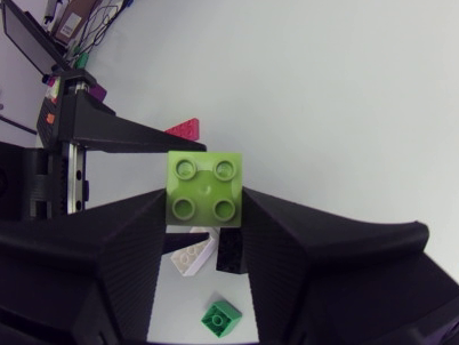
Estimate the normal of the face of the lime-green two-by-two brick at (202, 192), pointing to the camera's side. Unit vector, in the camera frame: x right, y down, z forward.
[0.05, -0.04, -1.00]

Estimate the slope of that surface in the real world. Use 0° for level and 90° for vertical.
39 deg.

